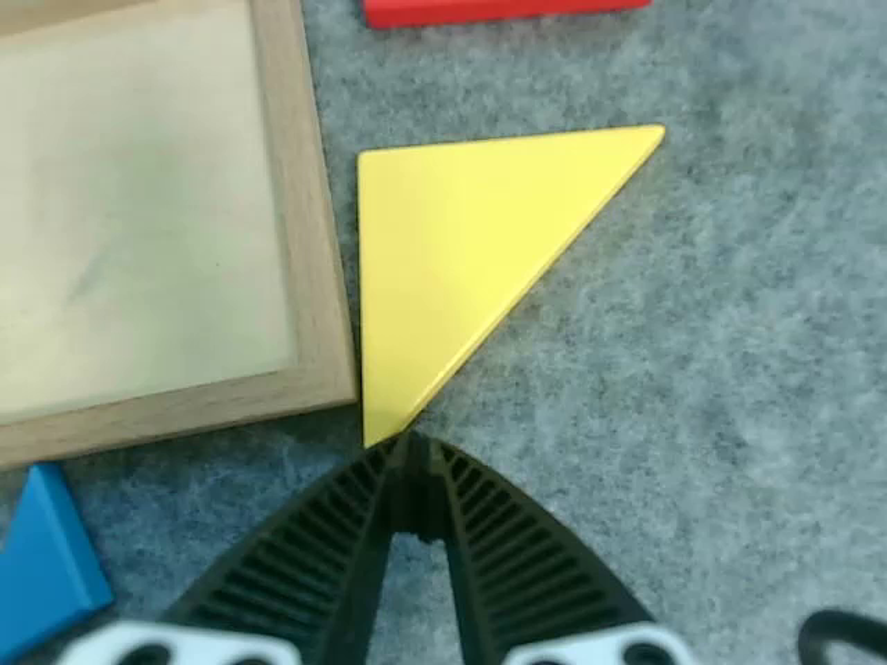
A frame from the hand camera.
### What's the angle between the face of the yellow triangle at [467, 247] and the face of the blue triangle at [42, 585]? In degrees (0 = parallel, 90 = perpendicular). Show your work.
Normal (right, down, forward): [-0.11, -0.16, -0.98]
Other normal: [-0.04, -0.22, -0.97]
Result: 5°.

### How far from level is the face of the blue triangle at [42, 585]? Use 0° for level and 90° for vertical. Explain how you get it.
Normal (right, down, forward): [-0.04, -0.22, -0.97]
Up: [-0.10, -0.14, -0.98]
Result: 6°.

